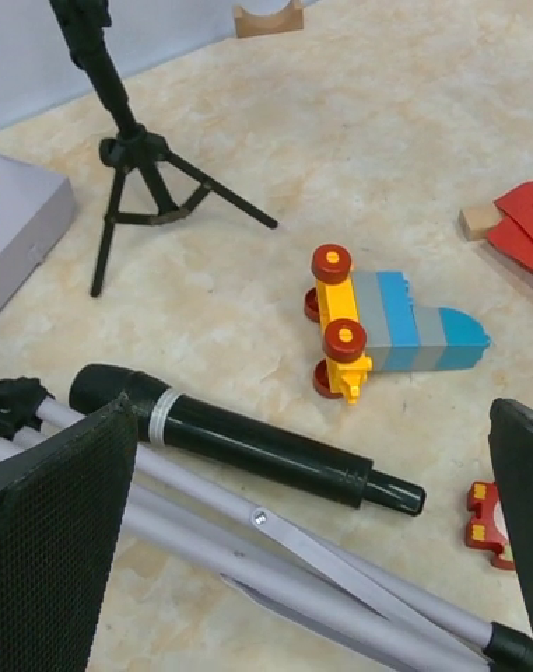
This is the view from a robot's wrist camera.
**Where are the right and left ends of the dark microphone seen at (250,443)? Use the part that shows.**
(422,507) and (75,377)

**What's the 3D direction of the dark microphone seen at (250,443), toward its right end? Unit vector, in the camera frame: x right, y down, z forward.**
(0.92, 0.31, -0.24)

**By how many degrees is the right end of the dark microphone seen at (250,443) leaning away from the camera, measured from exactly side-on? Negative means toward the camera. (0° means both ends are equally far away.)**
-13

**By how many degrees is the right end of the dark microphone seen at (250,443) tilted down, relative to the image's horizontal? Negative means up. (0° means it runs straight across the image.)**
20

